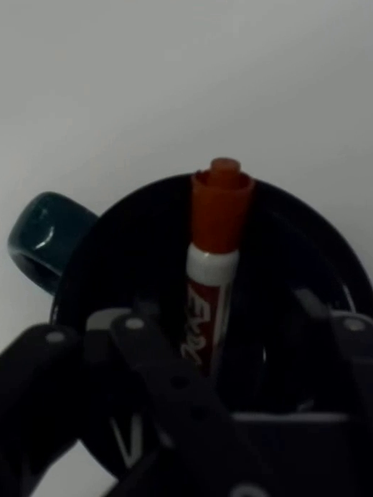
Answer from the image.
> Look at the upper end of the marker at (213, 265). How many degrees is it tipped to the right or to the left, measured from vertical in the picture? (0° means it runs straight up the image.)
7 deg right.
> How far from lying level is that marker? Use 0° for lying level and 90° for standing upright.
47 deg.
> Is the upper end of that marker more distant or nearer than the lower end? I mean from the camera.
Nearer.
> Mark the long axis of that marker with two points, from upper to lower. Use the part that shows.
(226, 158) and (200, 374)
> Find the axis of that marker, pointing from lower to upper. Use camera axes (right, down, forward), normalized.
(0.08, -0.85, -0.52)
